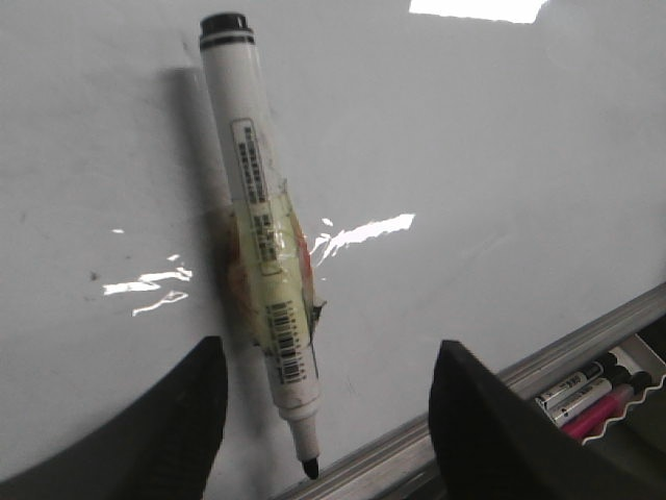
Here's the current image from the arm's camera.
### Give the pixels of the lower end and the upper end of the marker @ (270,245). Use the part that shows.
(314,477) and (224,14)

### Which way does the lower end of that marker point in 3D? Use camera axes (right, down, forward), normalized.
[0.17, 0.97, 0.19]

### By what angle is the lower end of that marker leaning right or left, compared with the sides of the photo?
right by 11°

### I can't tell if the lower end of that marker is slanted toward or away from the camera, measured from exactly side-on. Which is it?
away

